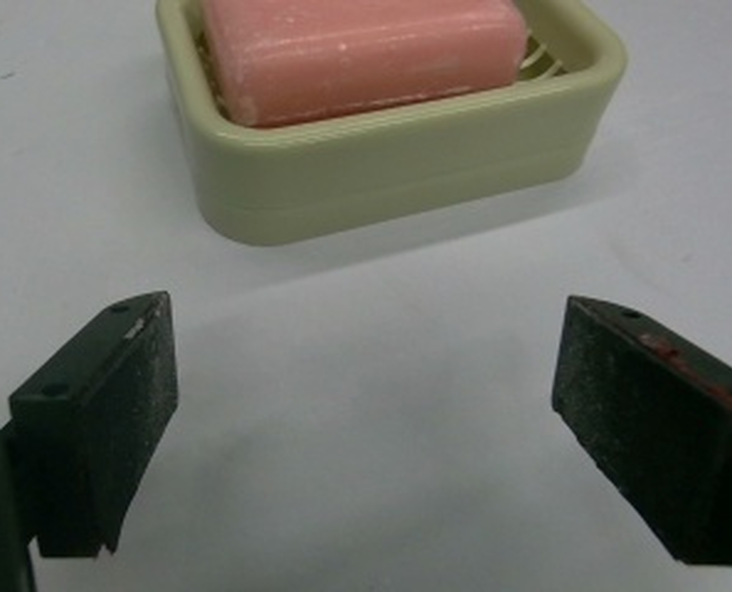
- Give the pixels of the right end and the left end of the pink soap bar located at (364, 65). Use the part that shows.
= (525, 53) and (212, 76)
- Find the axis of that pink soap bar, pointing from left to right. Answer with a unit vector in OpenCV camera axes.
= (0.95, -0.15, 0.27)
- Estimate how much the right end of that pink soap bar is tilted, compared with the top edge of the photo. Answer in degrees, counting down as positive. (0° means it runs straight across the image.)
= -4
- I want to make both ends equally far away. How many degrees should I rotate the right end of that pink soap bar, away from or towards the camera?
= Turn it 19 deg towards the camera.
